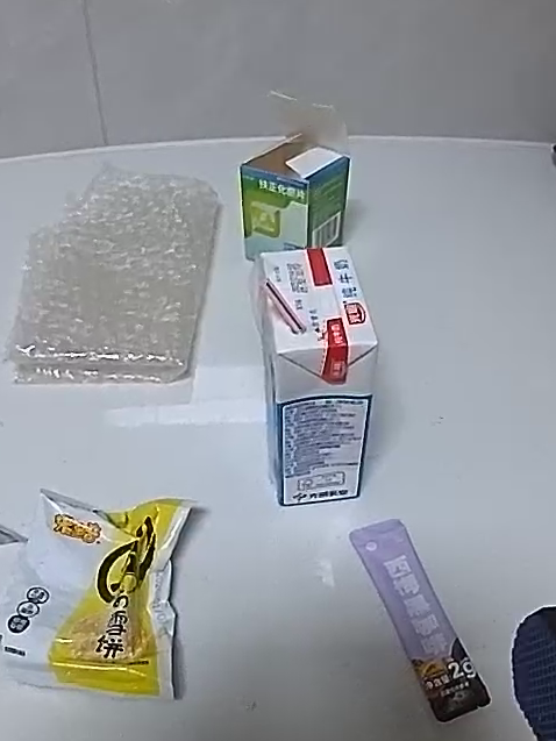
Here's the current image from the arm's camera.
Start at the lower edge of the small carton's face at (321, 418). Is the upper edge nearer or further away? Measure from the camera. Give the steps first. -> Normal (right, down, forward): [0.12, 0.71, -0.69]
Result: nearer
